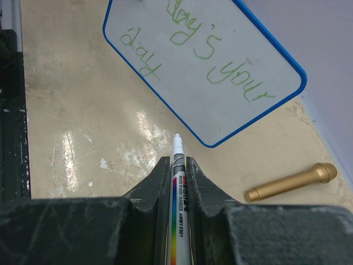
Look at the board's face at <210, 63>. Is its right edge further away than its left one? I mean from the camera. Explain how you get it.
Normal (right, down, forward): [-0.57, 0.51, -0.64]
Result: Nope.

